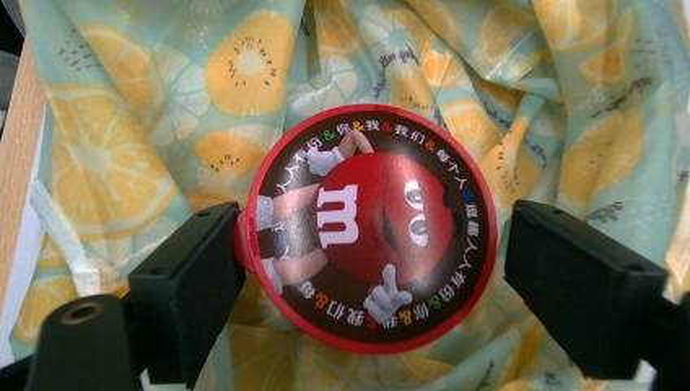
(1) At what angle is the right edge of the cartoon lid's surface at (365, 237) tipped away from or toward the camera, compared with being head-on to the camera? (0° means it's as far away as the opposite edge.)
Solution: away from the camera by 7°
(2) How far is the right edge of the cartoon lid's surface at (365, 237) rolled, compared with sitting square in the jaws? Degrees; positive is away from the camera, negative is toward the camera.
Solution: 3
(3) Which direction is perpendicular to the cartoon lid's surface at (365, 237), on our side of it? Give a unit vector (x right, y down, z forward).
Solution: (0.06, -0.18, -0.98)
